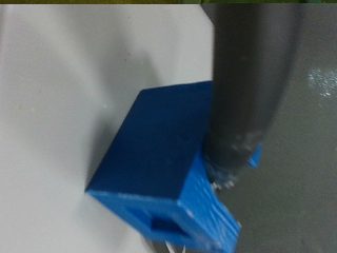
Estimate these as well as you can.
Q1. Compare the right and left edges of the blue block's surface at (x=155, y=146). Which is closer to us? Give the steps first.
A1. Normal (right, down, forward): (-0.49, -0.61, -0.62)
Result: right

